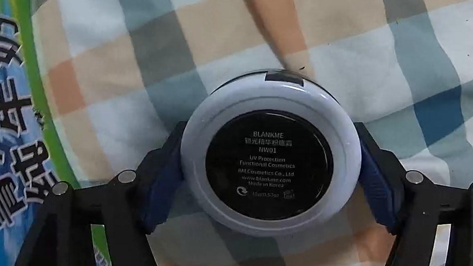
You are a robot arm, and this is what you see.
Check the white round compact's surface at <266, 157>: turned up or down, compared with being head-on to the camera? Down
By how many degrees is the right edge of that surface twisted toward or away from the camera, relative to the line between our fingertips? Toward by 4 deg
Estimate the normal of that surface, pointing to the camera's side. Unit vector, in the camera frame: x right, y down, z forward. (-0.20, 0.29, -0.94)
